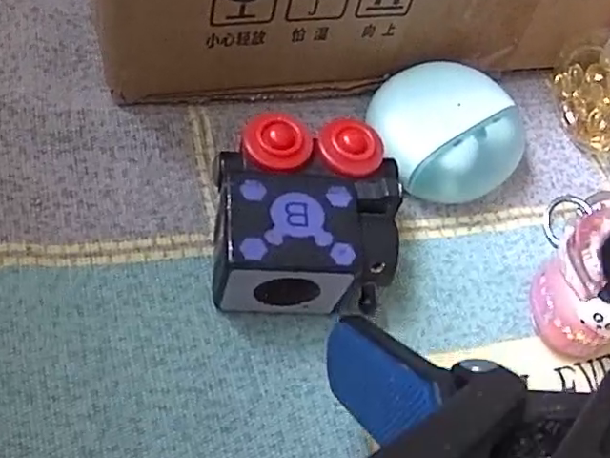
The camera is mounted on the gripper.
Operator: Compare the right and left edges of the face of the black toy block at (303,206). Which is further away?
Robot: right
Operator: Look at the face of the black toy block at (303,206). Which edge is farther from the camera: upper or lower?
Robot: upper
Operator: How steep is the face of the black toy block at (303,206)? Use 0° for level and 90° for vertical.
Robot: 1 degree
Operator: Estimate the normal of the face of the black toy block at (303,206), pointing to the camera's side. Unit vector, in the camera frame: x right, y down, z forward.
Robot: (0.23, -0.52, -0.82)
